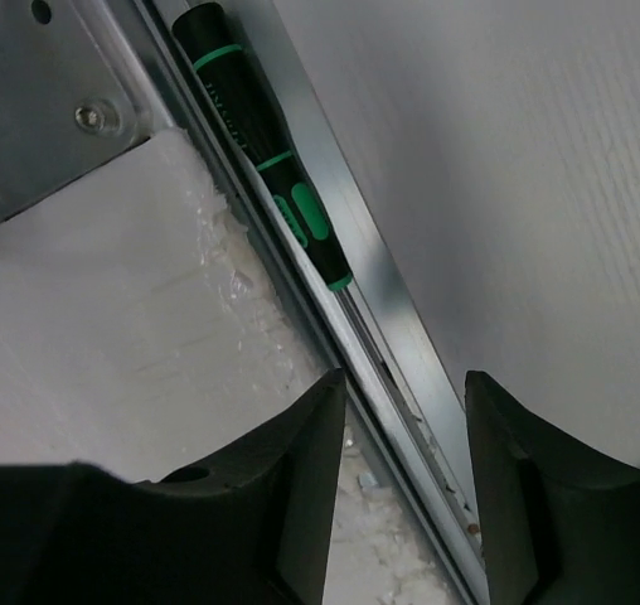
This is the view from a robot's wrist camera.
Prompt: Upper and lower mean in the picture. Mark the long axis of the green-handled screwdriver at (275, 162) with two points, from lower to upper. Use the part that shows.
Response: (345, 286) and (189, 10)

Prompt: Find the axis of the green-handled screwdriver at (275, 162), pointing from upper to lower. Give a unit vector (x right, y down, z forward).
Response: x=0.50, y=0.85, z=0.18

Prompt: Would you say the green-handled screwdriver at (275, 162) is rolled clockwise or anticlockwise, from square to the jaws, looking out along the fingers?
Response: Anticlockwise.

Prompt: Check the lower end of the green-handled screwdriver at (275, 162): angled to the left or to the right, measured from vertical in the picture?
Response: To the right.

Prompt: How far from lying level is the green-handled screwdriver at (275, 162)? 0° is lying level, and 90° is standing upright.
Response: 1 degree.

